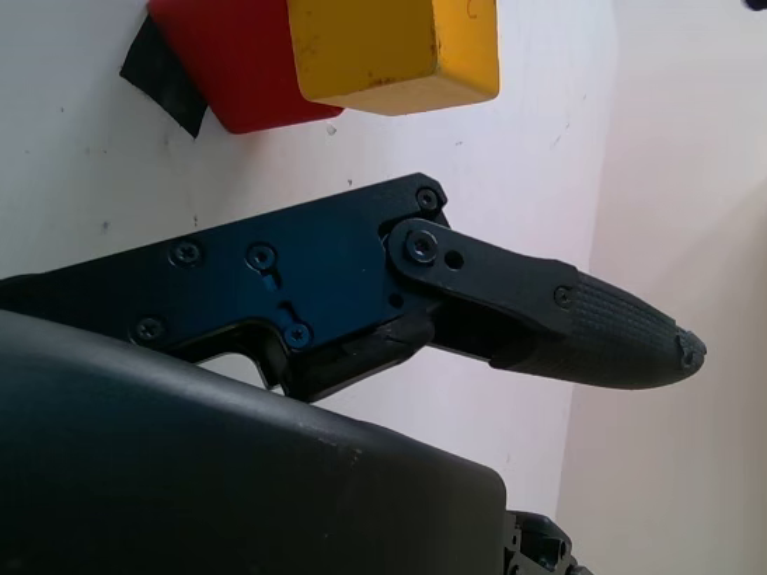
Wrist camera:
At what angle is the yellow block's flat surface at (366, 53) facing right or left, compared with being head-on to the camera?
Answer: left by 30 deg
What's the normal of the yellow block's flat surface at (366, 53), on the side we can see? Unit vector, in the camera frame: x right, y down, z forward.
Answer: x=-0.48, y=0.16, z=-0.86
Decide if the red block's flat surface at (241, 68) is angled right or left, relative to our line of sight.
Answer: left
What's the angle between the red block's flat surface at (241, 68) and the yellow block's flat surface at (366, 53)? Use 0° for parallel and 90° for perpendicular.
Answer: 36 deg
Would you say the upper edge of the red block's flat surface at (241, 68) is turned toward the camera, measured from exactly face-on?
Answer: yep
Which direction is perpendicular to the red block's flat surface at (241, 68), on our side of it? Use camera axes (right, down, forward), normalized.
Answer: x=-0.33, y=0.71, z=-0.62
